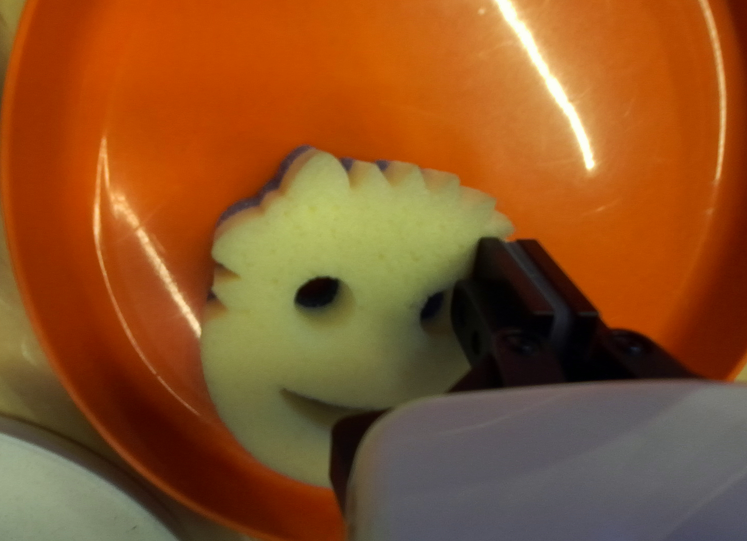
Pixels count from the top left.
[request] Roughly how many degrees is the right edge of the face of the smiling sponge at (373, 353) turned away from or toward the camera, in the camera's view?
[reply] Away by 11 degrees.
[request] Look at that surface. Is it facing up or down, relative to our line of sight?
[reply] Down.
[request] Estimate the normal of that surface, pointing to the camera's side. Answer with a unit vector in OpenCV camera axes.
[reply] x=0.17, y=0.32, z=-0.93
